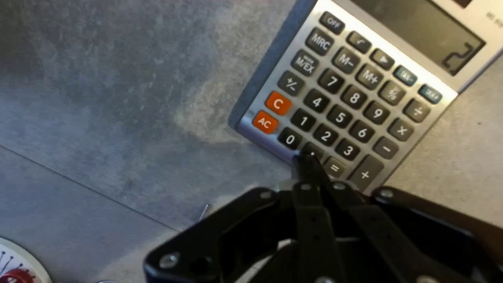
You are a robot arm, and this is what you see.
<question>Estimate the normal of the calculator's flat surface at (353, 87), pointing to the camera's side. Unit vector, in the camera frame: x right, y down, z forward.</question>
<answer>(-0.04, 0.25, -0.97)</answer>
